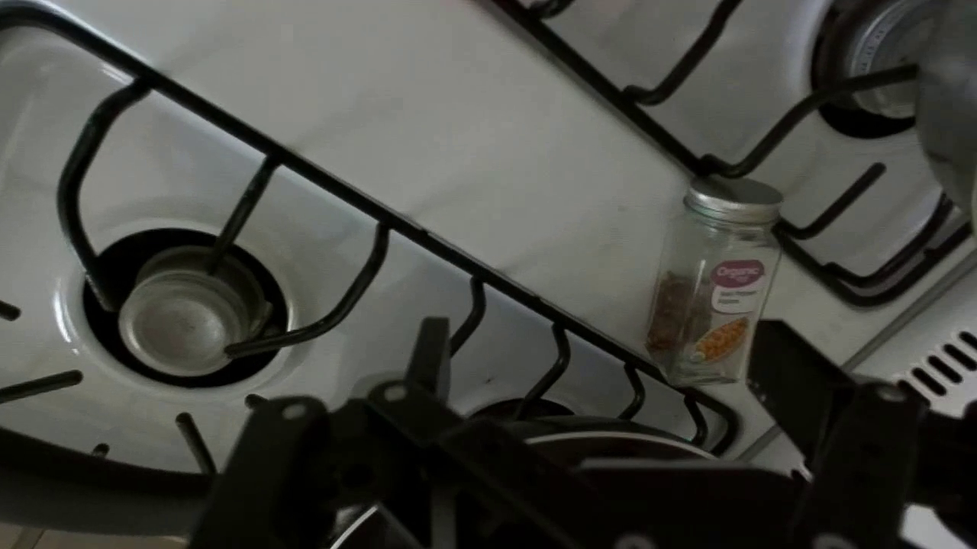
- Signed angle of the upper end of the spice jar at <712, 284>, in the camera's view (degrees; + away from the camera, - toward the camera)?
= -25
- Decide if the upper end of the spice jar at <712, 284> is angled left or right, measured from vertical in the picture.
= right
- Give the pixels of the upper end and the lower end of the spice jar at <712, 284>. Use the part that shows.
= <735, 177> and <690, 389>
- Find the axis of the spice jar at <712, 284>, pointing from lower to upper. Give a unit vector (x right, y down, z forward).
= x=0.02, y=-0.90, z=-0.43
